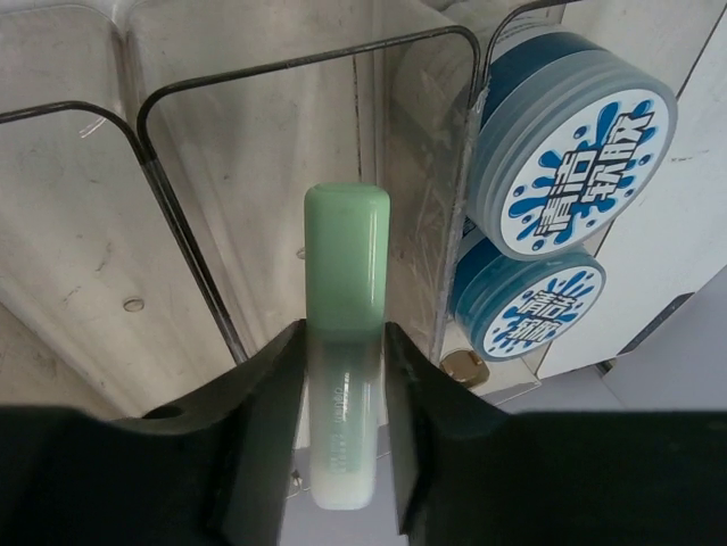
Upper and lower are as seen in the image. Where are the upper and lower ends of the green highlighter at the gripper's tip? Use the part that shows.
<343, 183> and <344, 509>
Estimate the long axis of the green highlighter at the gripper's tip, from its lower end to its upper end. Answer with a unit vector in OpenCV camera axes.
[0.02, -0.93, -0.37]
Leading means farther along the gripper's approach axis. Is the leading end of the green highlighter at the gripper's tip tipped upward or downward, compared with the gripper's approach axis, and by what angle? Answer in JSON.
{"direction": "up", "degrees": 62}
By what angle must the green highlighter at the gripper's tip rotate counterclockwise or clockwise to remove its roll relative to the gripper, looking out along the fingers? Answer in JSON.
{"turn": "CCW", "degrees": 1}
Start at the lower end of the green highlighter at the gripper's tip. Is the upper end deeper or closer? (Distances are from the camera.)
Closer
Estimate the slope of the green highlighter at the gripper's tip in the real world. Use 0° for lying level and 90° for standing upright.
24°
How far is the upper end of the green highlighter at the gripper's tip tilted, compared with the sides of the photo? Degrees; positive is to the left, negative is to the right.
0
